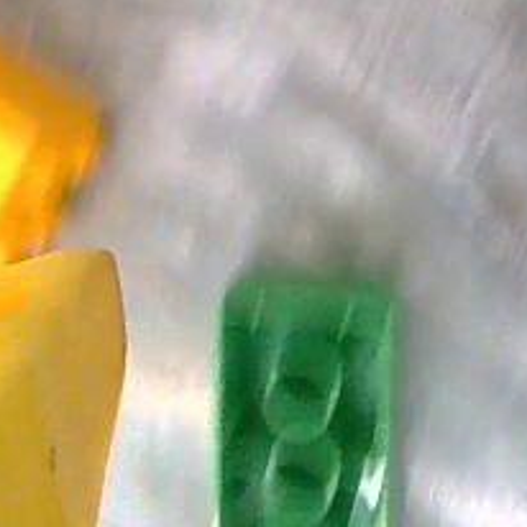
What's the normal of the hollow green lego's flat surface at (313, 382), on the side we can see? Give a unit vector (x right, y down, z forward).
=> [-0.09, 0.09, -0.99]
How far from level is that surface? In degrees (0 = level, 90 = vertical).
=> 16 deg
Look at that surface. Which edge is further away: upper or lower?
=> Lower
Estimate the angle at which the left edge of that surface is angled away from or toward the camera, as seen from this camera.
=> Away by 3 deg
